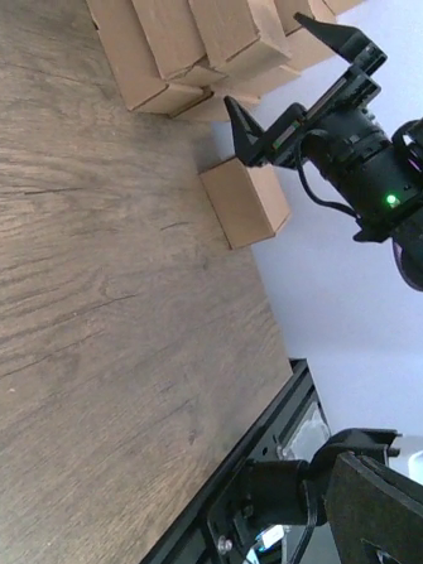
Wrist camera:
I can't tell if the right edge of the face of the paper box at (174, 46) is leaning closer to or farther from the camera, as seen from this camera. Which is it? closer to the camera
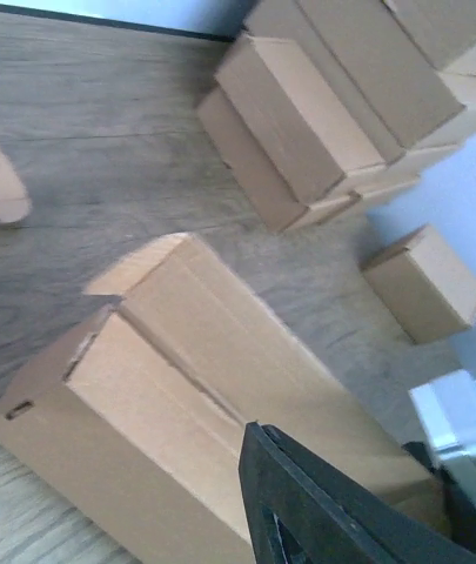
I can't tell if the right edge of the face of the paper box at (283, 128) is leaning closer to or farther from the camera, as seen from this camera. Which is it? closer to the camera
